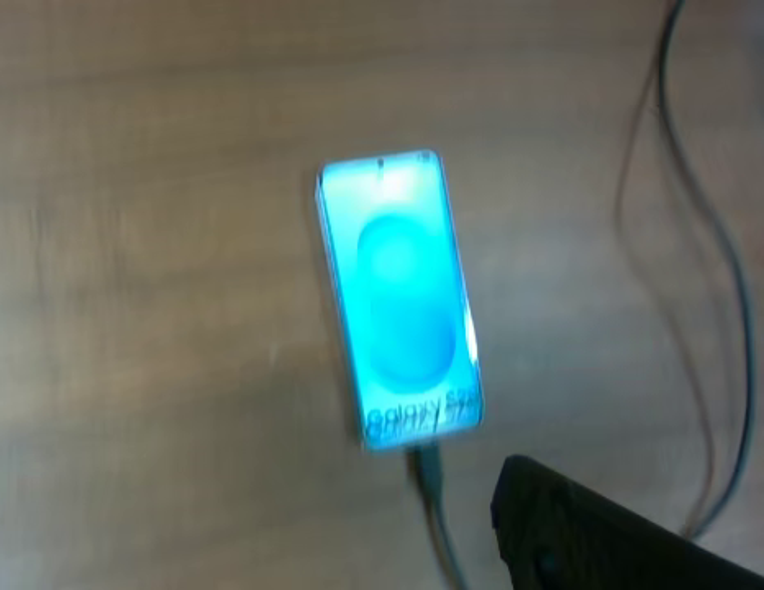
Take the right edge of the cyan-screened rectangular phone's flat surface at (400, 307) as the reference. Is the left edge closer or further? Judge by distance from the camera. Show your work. Normal (right, down, forward): [0.42, -0.05, -0.91]
Result: closer
